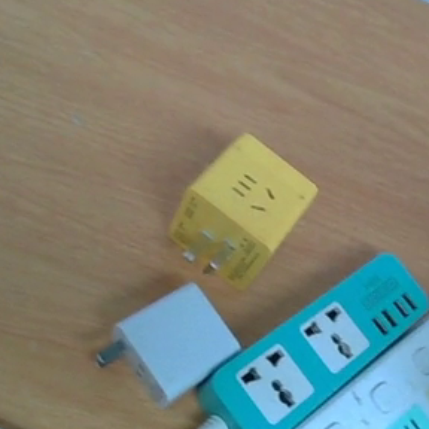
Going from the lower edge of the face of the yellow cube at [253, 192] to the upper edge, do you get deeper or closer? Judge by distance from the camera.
Deeper.
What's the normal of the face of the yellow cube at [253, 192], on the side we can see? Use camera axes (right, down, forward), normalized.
(0.27, -0.50, -0.82)
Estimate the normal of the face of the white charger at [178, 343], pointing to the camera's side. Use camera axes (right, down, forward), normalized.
(0.26, -0.50, -0.83)
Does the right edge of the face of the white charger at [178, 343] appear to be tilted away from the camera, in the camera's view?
Yes.
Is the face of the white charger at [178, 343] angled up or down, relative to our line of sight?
Up.
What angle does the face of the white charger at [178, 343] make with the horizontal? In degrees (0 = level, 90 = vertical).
1 deg.
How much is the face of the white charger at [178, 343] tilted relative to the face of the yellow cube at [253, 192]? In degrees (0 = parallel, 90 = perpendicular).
1 deg.
